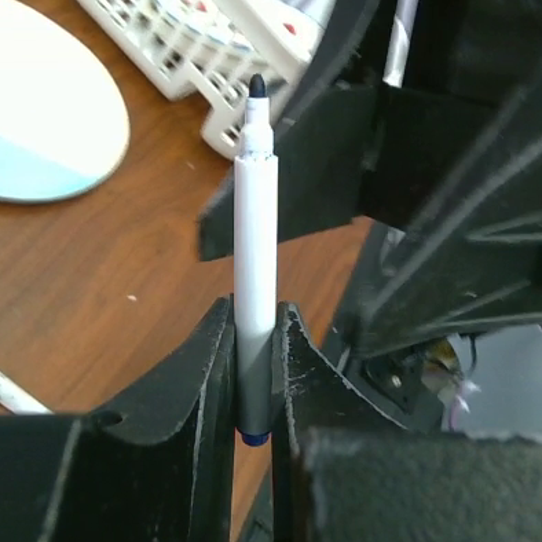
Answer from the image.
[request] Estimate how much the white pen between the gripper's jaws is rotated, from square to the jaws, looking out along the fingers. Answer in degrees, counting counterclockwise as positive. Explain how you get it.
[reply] Ends: upper 258,74; lower 253,445
Axis, lower to upper (right, down, forward): [0.02, -0.94, -0.34]
Fingers: [0.01, -0.80, 0.60]
Result: -1
